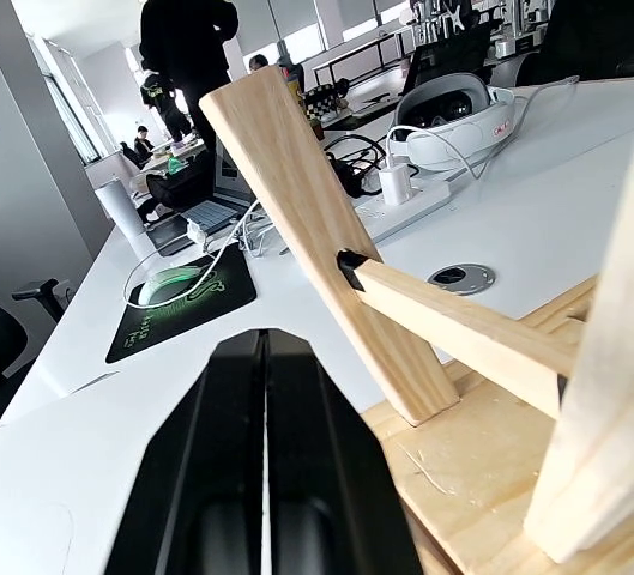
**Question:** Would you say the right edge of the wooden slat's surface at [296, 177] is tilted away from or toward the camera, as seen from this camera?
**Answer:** away

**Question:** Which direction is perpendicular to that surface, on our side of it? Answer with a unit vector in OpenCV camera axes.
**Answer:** [0.34, 0.16, -0.93]

